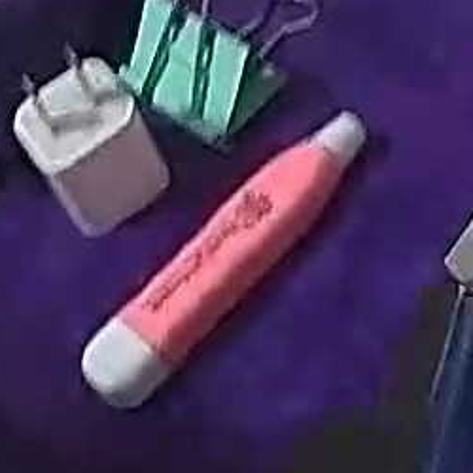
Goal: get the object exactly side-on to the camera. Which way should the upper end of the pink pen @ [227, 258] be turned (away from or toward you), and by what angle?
turn it toward me by 14°
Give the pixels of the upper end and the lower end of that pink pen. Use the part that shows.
[361, 124] and [95, 392]
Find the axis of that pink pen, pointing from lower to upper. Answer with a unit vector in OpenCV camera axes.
[0.69, -0.68, 0.25]
